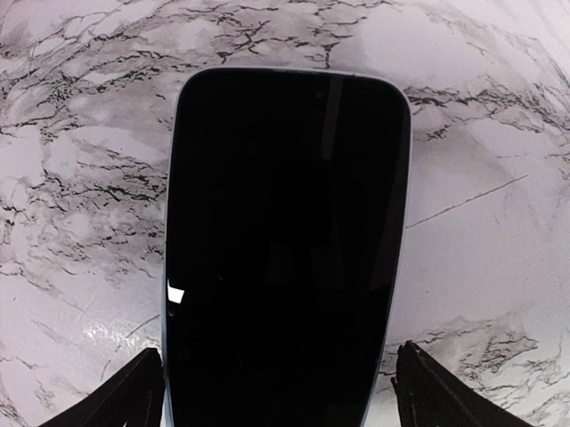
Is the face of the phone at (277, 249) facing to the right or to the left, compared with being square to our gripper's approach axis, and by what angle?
2 degrees left
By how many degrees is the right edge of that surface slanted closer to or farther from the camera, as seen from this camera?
2 degrees closer
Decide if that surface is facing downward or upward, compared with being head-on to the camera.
down
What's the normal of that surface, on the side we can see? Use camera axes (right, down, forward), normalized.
[-0.01, 0.08, -1.00]
